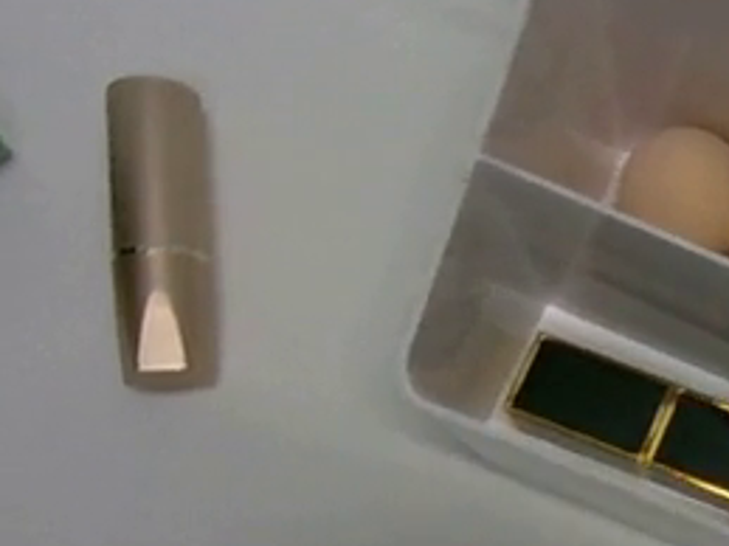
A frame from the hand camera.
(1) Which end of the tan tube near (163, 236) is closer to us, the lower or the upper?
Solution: The lower end.
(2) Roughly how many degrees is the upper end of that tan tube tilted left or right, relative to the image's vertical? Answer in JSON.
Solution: {"direction": "left", "degrees": 3}
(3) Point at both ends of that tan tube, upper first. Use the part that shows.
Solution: (155, 77) and (171, 389)
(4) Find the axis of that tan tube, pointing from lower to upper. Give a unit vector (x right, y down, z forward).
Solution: [-0.05, -0.94, 0.35]
